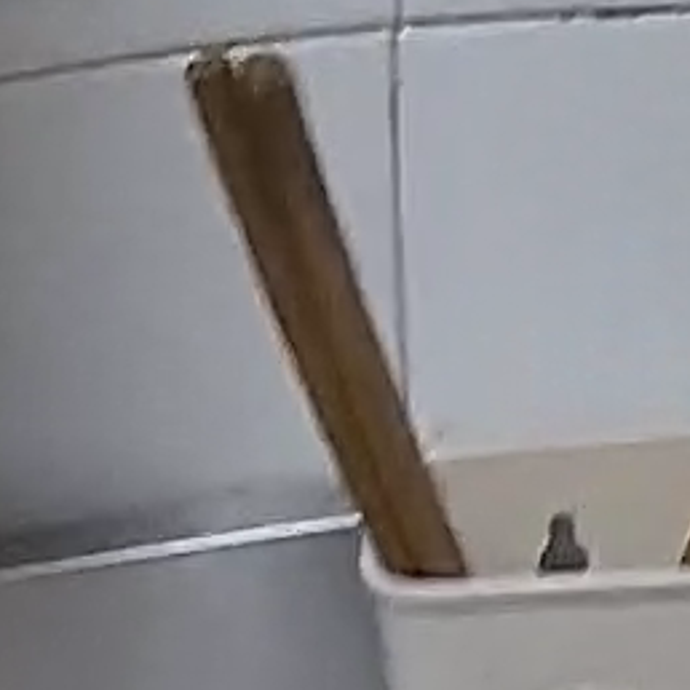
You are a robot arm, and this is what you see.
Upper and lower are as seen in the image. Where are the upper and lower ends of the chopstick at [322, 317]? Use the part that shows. [227, 41] and [433, 590]
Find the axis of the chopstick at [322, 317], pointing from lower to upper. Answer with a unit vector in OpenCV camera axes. [-0.32, -0.76, -0.57]
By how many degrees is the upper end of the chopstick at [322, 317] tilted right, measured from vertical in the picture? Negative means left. -21
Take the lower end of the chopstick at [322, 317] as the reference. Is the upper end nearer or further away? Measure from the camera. nearer
